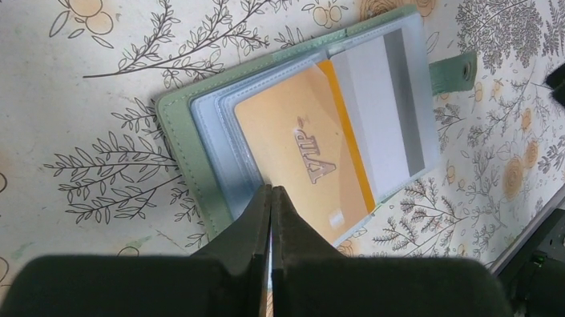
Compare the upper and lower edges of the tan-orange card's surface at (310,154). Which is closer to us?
Upper

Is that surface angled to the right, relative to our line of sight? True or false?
True

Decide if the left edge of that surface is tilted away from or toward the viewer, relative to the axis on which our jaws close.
Toward

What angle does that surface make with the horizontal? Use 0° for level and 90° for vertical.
3°

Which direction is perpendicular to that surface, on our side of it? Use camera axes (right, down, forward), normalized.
(0.52, 0.13, -0.84)

